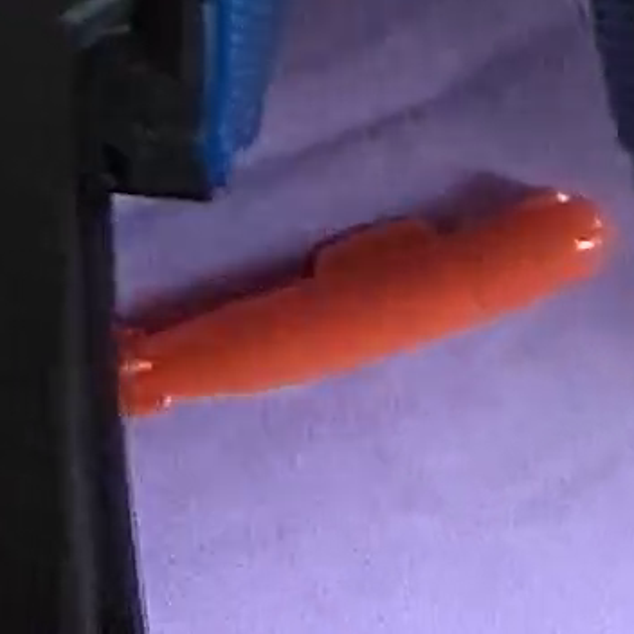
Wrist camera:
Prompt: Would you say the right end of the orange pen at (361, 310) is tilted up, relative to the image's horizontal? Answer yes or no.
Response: Yes.

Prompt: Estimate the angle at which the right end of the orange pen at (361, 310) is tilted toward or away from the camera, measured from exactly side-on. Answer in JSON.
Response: {"direction": "toward", "degrees": 8}

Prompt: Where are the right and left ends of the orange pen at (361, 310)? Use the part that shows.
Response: (603, 215) and (111, 379)

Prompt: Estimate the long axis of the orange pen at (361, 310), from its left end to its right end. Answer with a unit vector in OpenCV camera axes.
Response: x=0.92, y=-0.35, z=-0.16

